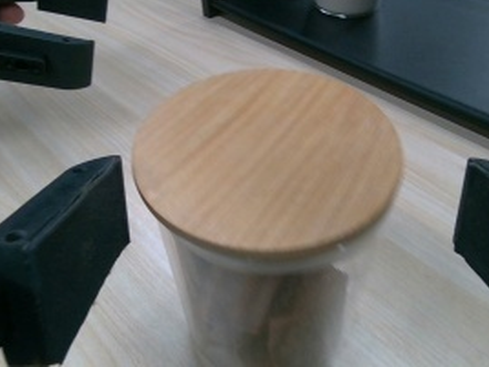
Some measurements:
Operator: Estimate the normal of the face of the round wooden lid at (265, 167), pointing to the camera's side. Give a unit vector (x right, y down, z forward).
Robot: [-0.05, -0.67, -0.74]
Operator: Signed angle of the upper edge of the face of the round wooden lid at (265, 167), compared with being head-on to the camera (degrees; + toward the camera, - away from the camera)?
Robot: -45
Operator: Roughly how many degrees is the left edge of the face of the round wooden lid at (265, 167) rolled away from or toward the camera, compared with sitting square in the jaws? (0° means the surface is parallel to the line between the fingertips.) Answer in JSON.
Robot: {"direction": "away", "degrees": 3}
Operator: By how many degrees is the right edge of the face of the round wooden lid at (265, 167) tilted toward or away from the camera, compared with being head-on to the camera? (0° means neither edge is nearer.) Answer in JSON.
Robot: {"direction": "toward", "degrees": 1}
